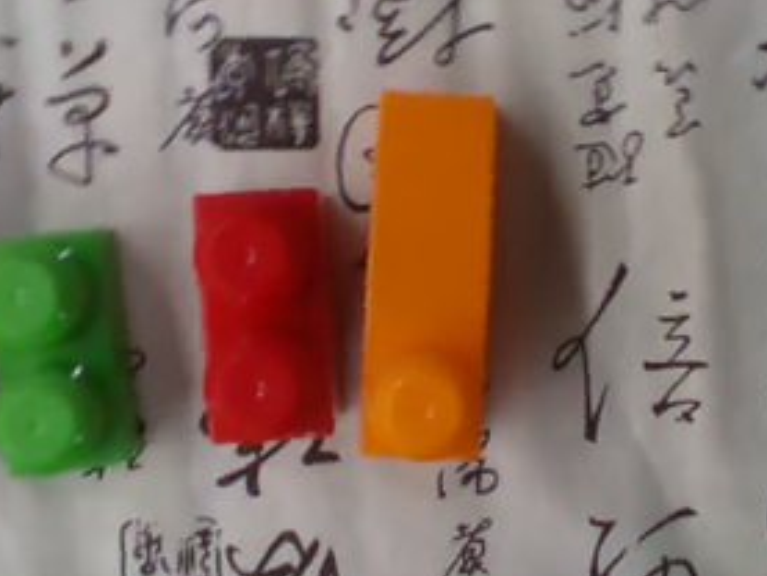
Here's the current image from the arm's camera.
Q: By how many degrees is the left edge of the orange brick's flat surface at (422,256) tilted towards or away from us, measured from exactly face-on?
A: towards us by 2 degrees
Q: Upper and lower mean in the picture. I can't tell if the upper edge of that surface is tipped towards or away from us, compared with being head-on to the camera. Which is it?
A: away from us
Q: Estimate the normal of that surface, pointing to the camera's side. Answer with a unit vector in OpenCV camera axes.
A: (0.01, -0.21, -0.98)
